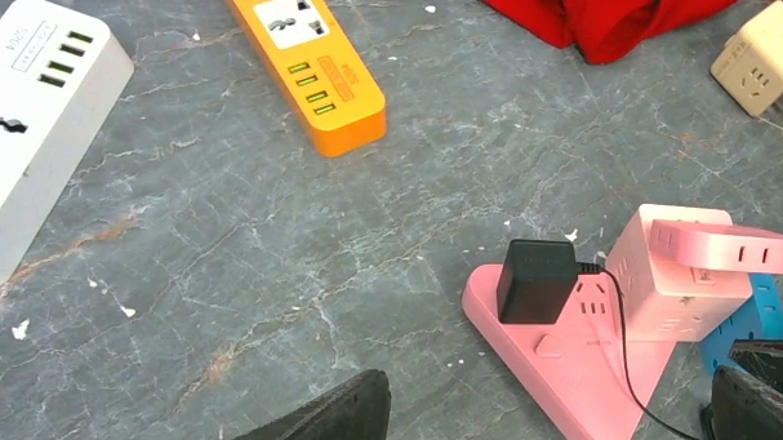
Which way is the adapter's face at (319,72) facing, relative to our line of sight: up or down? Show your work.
Normal (right, down, forward): [0.00, -0.40, -0.92]
Result: up
